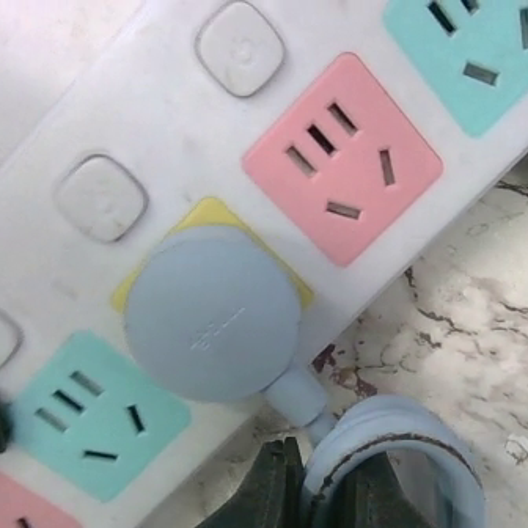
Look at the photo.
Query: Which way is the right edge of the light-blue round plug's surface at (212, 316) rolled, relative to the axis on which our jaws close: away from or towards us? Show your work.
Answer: Normal (right, down, forward): x=0.11, y=0.10, z=-0.99
Line between the fingertips: x=0.99, y=-0.03, z=-0.15
Result: Away from us
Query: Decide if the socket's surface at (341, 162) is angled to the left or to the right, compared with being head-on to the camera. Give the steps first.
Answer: Normal (right, down, forward): x=0.09, y=0.25, z=-0.96
Result: To the right
